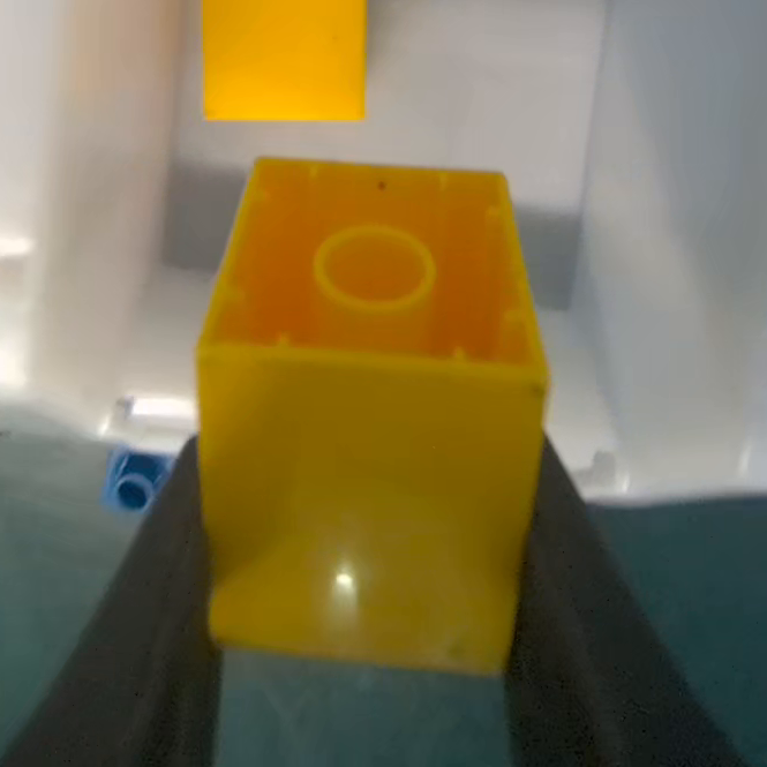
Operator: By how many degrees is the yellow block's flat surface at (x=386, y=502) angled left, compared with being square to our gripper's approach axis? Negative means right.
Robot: 4
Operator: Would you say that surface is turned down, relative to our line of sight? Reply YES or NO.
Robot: YES
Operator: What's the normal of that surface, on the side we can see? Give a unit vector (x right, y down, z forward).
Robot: (-0.01, 0.60, -0.80)
